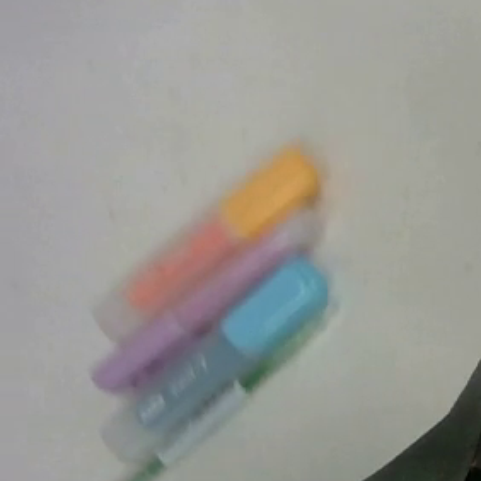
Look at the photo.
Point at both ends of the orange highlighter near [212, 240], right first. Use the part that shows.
[313, 162] and [100, 327]
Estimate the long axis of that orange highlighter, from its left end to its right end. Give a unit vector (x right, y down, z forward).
[0.71, -0.60, -0.35]
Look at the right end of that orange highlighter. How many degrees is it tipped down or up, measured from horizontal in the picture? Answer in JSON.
{"direction": "up", "degrees": 38}
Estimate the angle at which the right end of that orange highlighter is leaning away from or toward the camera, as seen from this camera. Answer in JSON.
{"direction": "toward", "degrees": 23}
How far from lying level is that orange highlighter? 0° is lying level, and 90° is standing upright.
2°
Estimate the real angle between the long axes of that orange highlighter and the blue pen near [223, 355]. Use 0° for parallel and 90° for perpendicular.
5°
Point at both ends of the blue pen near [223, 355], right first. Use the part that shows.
[318, 270] and [115, 452]
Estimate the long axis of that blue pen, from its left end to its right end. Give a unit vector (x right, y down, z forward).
[0.67, -0.66, -0.32]
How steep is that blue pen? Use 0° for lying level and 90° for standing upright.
2°
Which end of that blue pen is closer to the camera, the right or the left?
right
